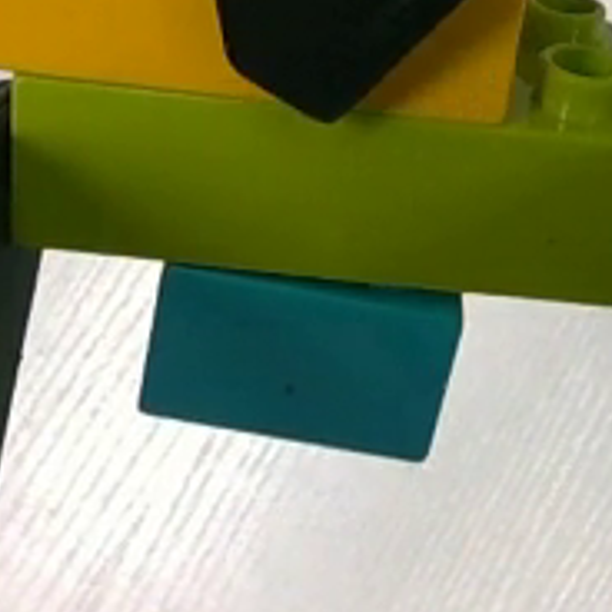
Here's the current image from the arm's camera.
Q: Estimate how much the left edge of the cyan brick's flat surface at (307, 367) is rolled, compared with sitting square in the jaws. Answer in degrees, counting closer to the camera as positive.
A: -1
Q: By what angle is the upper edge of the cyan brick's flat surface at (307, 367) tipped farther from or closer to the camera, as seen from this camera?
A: 35° closer.
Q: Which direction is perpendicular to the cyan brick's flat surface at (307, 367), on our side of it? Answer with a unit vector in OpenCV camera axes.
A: [-0.07, 0.54, -0.84]
